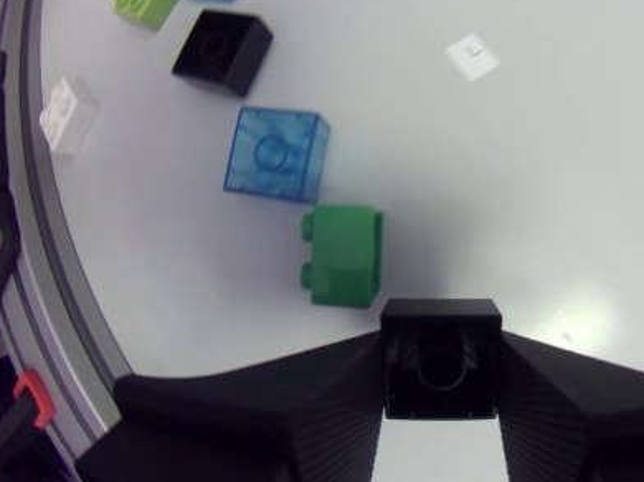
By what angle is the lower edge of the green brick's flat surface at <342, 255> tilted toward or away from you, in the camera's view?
Away by 4°.
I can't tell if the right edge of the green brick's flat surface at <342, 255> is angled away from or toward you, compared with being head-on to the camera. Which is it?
Toward.
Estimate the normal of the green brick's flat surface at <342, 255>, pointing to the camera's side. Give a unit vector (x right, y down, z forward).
x=-0.24, y=0.03, z=-0.97
